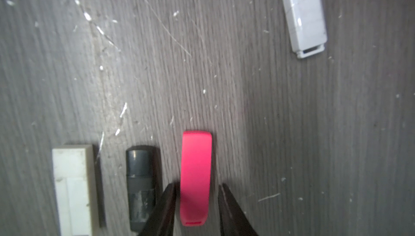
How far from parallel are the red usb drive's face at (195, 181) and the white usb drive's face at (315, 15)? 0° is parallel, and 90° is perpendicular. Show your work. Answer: Normal (right, down, forward): [0.11, 0.18, -0.98]
Other normal: [-0.02, 0.26, -0.96]
Result: 9 degrees
